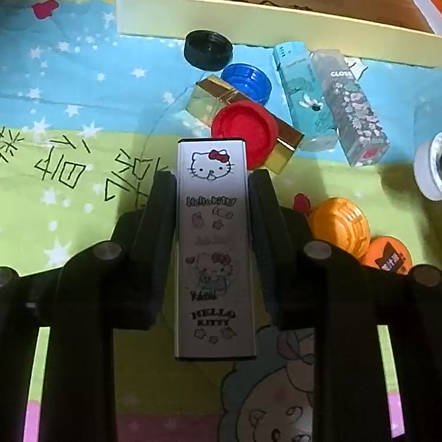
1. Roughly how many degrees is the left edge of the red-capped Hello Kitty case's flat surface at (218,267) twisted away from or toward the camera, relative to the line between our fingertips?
toward by 3°
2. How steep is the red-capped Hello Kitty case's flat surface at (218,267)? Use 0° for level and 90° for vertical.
13°
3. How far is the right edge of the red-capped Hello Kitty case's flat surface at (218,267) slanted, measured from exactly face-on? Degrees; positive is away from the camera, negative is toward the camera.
5
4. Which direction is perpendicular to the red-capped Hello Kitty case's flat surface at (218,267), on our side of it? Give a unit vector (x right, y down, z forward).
(0.09, -0.19, -0.98)
